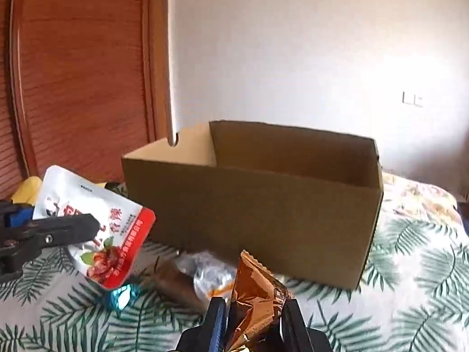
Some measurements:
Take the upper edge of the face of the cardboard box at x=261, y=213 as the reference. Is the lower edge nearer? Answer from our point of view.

no

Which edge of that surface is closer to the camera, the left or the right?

the right edge

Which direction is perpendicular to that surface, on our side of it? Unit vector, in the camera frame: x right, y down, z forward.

(-0.41, 0.38, -0.83)

